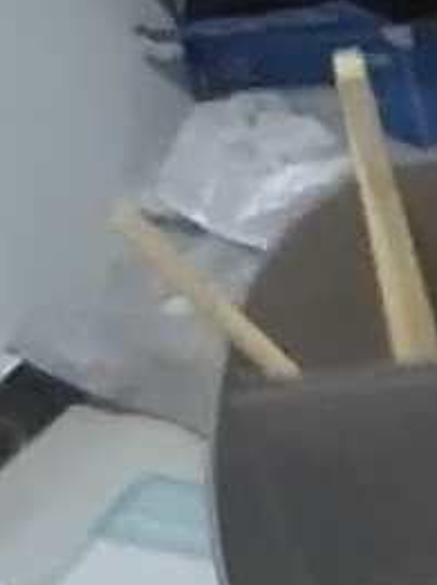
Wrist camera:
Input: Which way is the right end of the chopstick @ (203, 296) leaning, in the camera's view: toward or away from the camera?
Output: Away.
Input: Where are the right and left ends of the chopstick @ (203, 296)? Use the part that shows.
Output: (290, 379) and (116, 212)
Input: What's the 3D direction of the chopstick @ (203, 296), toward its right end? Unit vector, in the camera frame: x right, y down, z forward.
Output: (0.71, 0.68, 0.18)
